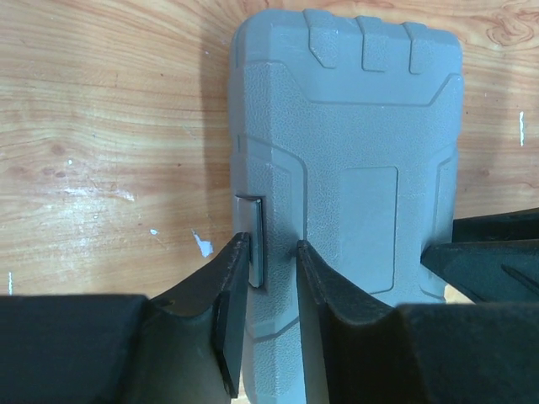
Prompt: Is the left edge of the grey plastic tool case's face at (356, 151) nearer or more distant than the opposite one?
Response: Nearer.

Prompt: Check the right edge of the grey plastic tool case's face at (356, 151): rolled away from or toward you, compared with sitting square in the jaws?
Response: Away from me.

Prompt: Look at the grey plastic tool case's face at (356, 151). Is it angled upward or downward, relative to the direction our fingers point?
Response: Upward.

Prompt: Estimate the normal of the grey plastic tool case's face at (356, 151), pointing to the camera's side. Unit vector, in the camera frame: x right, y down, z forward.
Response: (0.31, 0.15, -0.94)

